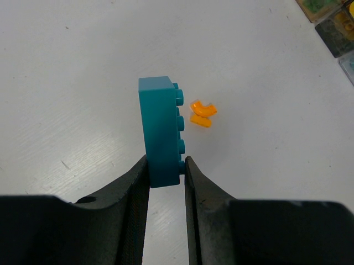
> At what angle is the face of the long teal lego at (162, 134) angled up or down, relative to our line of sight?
25 degrees down
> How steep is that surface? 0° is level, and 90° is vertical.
28 degrees
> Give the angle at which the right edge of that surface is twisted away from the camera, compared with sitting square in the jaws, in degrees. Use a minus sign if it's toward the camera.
10
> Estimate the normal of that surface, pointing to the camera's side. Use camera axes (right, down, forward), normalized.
(0.16, 0.41, -0.90)
